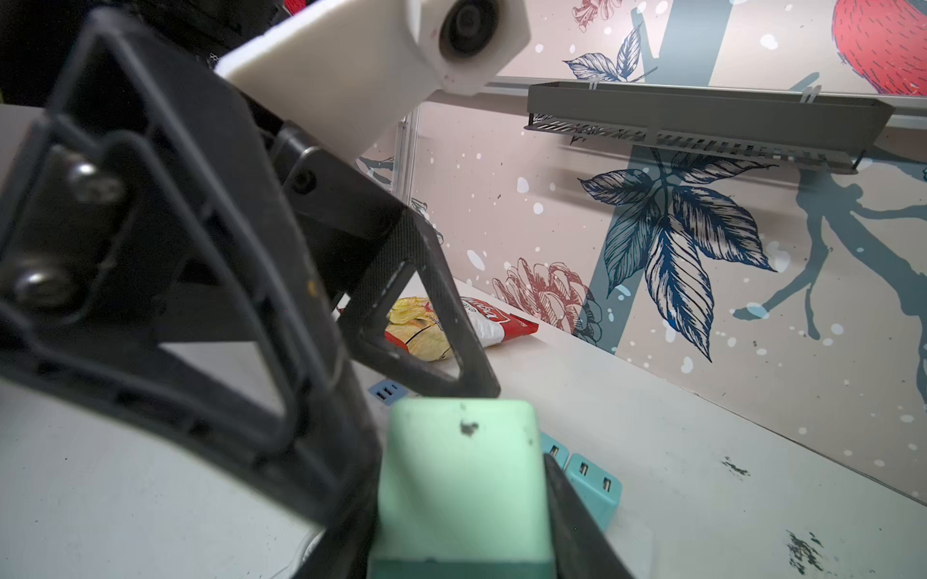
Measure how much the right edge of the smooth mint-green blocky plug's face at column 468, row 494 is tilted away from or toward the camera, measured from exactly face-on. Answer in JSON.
{"direction": "toward", "degrees": 1}
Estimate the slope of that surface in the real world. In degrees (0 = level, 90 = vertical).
38°
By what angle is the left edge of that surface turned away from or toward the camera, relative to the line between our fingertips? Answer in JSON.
{"direction": "away", "degrees": 2}
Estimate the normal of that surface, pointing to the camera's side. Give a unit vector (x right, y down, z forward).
x=-0.02, y=-0.54, z=-0.84
